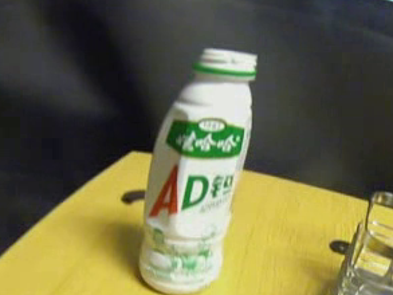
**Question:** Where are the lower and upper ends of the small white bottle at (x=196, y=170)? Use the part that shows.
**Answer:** (x=180, y=294) and (x=226, y=49)

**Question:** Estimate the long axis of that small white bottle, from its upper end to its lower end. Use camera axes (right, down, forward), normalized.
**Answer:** x=-0.13, y=0.98, z=0.16

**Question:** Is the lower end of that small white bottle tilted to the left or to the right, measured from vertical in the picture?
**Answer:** left

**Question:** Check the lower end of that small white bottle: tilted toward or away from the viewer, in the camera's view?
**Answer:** away

